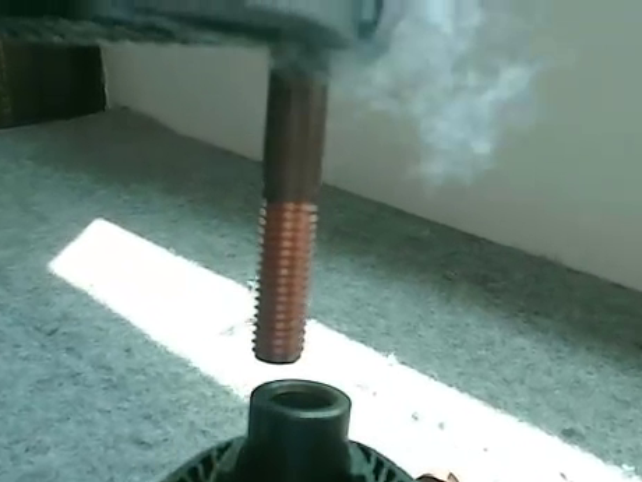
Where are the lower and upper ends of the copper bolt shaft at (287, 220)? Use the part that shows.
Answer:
(277, 363) and (298, 64)
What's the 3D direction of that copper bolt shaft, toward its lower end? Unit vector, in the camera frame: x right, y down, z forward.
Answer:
[-0.09, 0.98, 0.16]
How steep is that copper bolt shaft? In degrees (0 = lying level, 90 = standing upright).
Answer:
74 degrees
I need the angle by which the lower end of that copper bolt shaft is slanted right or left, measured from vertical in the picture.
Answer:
left by 4 degrees
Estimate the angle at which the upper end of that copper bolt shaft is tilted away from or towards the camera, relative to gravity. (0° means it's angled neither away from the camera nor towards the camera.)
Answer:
away by 16 degrees
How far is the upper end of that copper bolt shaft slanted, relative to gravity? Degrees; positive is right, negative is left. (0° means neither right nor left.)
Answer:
3
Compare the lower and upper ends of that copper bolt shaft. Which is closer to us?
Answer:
upper
